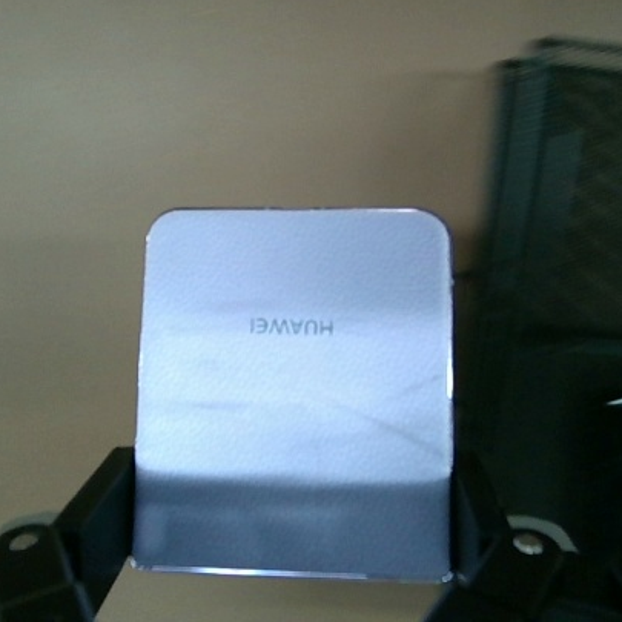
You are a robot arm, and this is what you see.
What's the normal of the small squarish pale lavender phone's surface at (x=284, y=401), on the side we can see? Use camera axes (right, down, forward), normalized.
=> [-0.11, -0.16, -0.98]
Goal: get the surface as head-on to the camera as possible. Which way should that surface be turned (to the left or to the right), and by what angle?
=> Turn it 9 degrees to the right
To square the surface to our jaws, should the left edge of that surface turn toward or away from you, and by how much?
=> Turn it 4 degrees toward me
